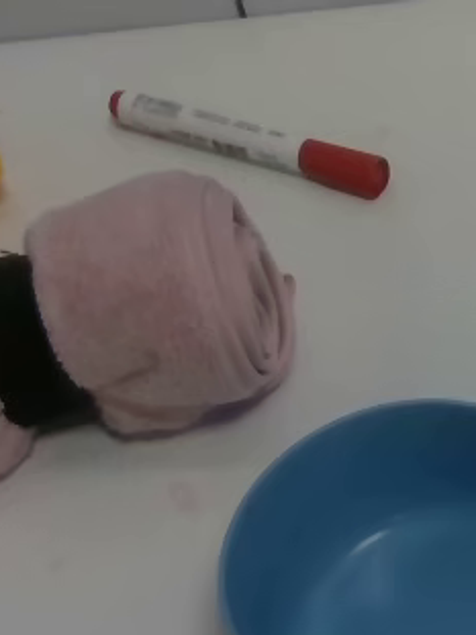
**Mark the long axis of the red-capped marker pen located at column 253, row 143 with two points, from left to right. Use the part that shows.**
column 108, row 104 and column 388, row 180

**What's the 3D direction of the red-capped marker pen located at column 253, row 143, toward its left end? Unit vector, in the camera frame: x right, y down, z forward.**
(-0.78, -0.24, 0.58)

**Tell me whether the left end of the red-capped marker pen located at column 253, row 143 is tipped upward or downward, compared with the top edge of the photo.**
up

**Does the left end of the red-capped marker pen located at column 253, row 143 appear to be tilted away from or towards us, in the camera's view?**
away

